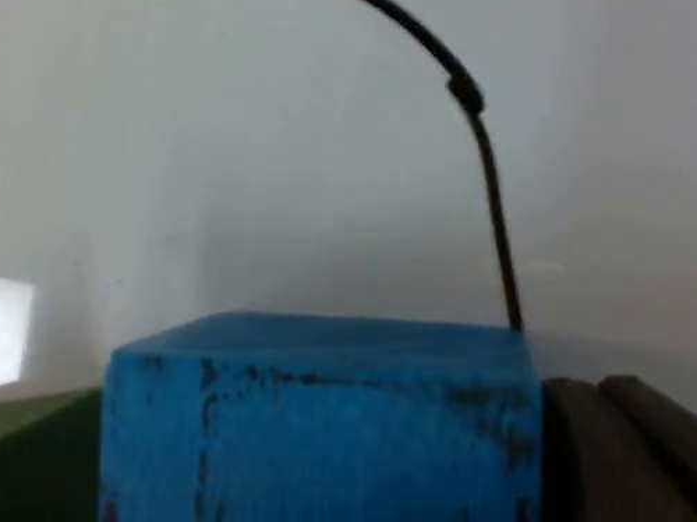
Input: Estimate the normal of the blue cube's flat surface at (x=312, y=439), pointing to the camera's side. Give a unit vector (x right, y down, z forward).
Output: x=-0.14, y=-0.04, z=-0.99
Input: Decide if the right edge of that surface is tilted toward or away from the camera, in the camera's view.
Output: Toward the camera
